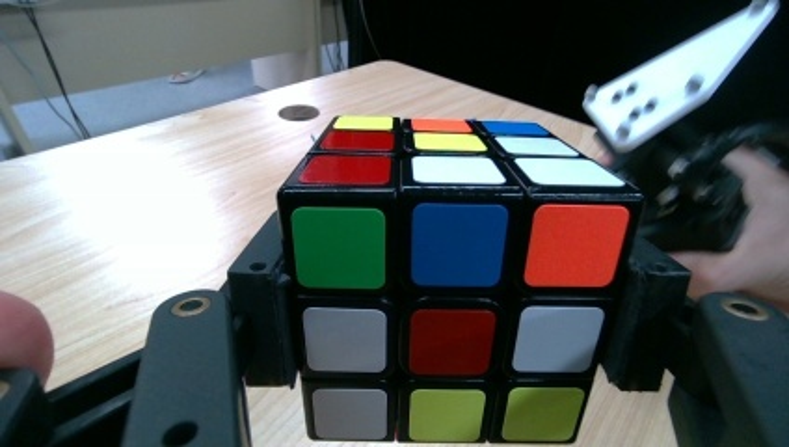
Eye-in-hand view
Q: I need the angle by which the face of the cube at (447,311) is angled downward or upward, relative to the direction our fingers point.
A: 2 deg downward
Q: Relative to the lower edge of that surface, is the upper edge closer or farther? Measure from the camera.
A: closer
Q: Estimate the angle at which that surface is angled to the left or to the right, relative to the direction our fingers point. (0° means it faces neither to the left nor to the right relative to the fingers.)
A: 1 deg to the left
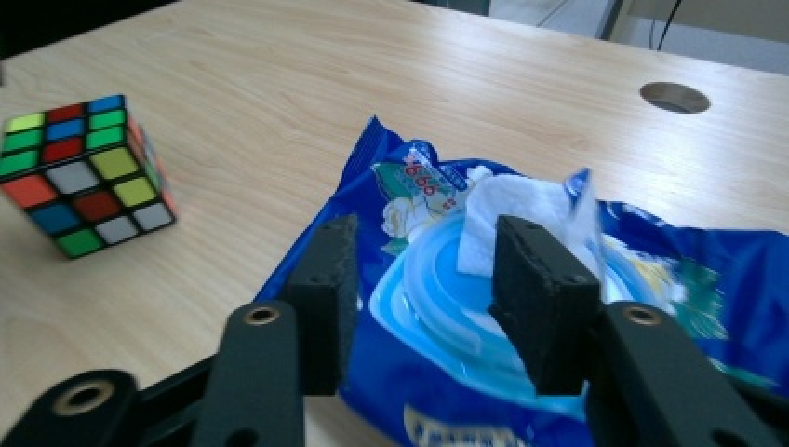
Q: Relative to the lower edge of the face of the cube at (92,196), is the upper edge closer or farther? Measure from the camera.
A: closer
